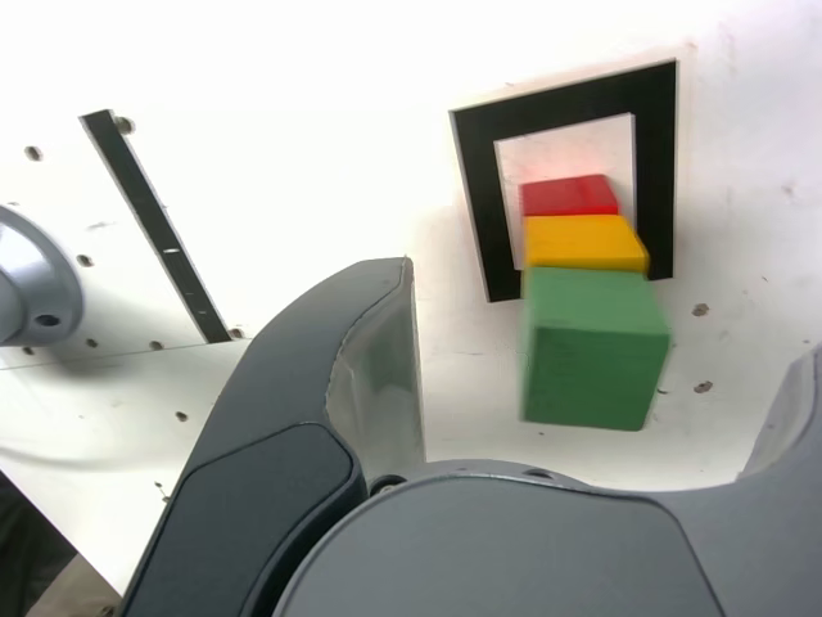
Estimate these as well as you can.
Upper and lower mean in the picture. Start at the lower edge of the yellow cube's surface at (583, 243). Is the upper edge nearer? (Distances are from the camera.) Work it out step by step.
Normal (right, down, forward): [-0.11, -0.84, -0.54]
Result: No.
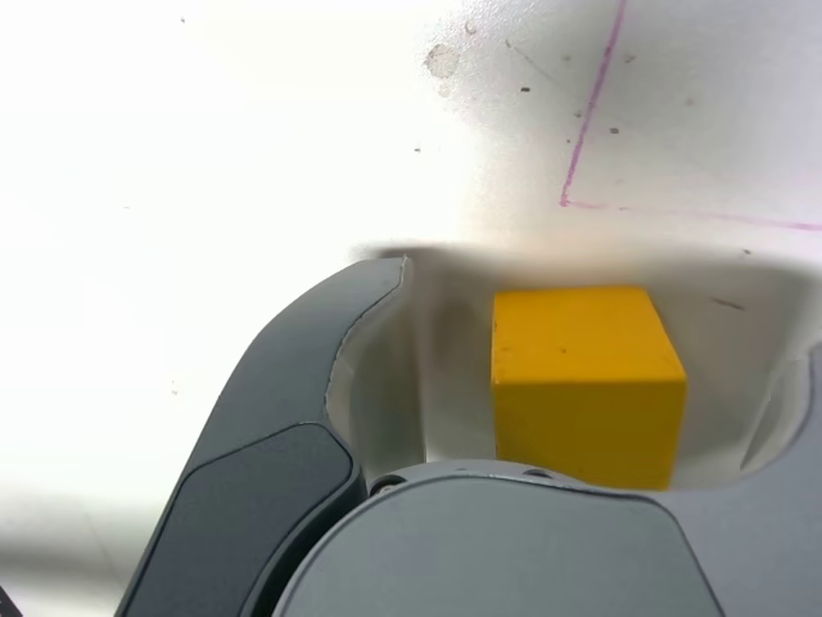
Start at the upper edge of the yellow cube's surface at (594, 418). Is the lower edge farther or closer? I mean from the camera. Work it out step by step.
Normal (right, down, forward): [-0.16, 0.43, -0.89]
Result: Farther.
